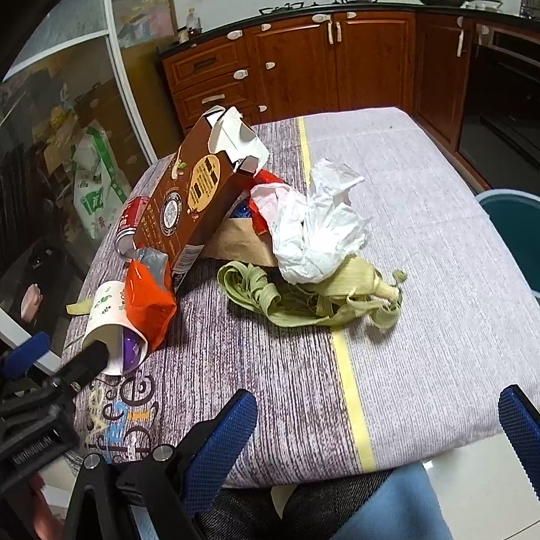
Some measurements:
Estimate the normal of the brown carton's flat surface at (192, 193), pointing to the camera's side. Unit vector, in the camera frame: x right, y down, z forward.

x=-0.65, y=0.00, z=-0.76

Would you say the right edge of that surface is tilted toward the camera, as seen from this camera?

Yes.

